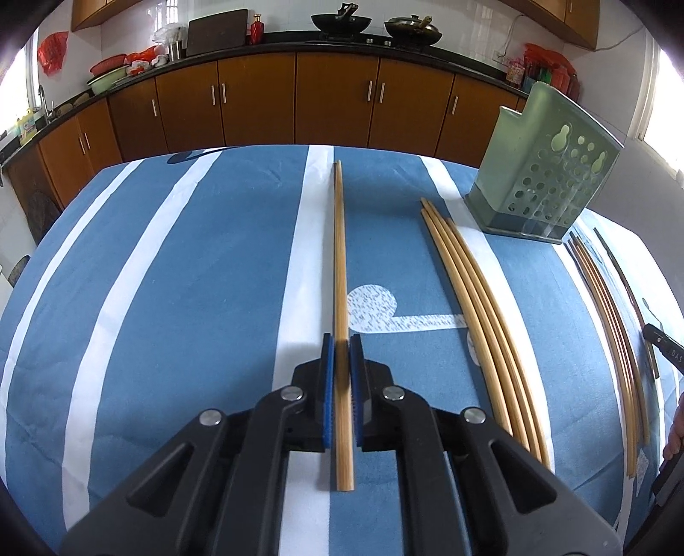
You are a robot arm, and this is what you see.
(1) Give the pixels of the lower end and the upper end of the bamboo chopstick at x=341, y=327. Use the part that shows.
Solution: x=345, y=491 and x=338, y=161
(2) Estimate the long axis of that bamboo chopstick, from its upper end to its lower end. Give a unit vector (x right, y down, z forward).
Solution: [0.02, 0.77, -0.64]
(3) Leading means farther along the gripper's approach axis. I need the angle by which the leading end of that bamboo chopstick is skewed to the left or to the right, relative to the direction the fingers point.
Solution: 1 deg left
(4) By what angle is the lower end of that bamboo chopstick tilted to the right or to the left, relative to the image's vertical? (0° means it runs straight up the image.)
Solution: 1 deg right
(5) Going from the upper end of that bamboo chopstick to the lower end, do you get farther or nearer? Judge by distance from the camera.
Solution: nearer
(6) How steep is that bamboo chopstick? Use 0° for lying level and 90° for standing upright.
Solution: 1 deg
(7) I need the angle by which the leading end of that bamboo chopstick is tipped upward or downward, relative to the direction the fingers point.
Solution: 35 deg up
